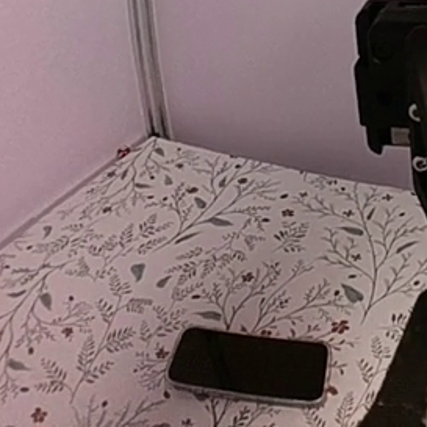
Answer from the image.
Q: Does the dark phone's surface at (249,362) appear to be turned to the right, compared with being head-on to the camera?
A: No
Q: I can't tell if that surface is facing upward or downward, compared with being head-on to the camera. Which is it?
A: Upward
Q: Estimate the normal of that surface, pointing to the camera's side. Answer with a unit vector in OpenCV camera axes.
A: x=-0.12, y=-0.81, z=-0.58
